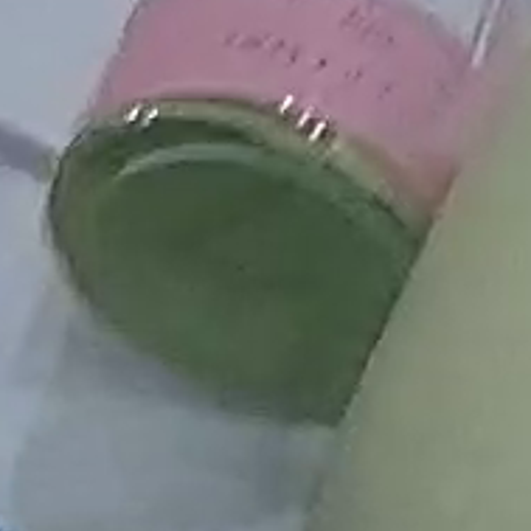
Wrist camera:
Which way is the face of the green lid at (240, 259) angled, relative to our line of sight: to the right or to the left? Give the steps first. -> Normal (right, down, forward): x=-0.28, y=0.67, z=-0.69
Result: left
